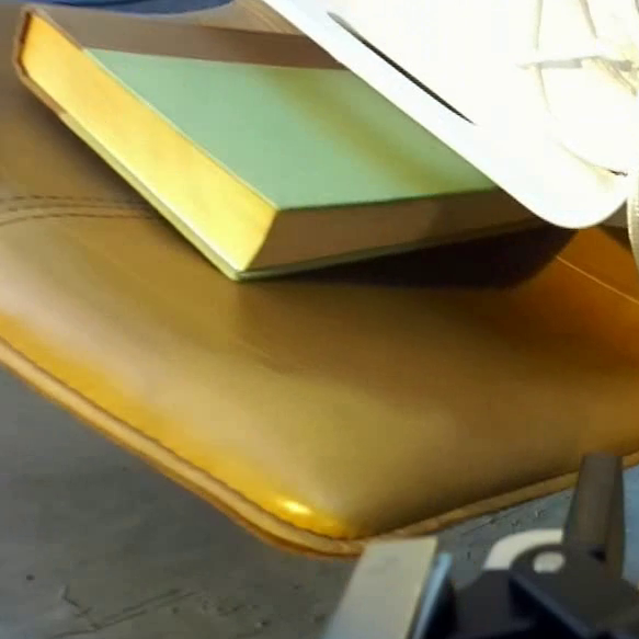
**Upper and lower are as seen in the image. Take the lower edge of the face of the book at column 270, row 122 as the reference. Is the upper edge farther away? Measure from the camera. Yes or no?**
Yes

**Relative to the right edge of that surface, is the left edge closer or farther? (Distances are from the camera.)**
Closer

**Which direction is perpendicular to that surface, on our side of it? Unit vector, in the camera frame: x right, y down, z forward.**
[0.22, -0.79, -0.58]

